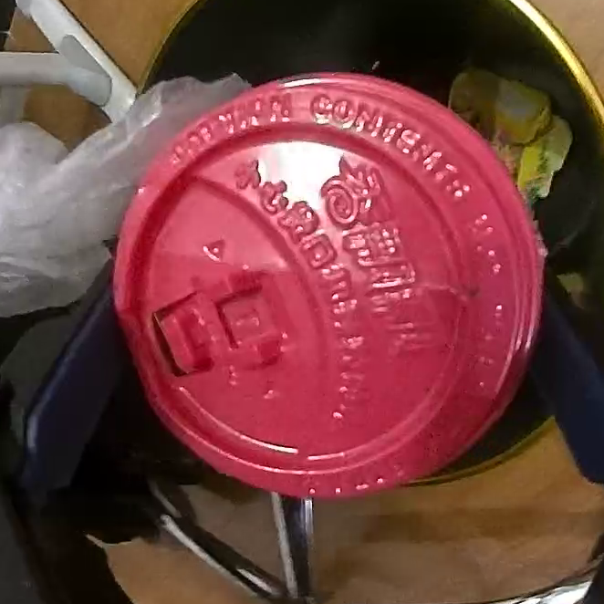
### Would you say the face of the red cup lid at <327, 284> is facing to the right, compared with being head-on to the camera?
nope

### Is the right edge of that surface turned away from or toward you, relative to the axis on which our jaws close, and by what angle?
toward me by 14°

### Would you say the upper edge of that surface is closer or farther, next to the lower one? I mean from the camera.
closer

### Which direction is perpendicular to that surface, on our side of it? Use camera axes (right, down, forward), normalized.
x=-0.27, y=0.26, z=-0.93

